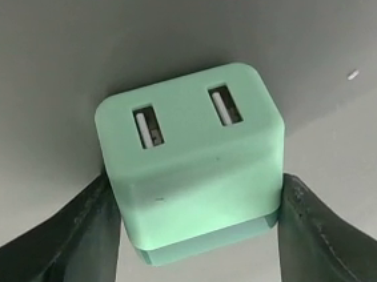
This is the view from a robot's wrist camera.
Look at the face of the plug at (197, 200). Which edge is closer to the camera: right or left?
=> The left edge.
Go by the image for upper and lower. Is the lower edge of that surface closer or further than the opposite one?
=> Further.
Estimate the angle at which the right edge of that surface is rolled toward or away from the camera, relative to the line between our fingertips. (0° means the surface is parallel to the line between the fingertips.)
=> 15° away from the camera.
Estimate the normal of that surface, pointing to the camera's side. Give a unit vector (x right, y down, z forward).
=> x=0.24, y=0.73, z=-0.64
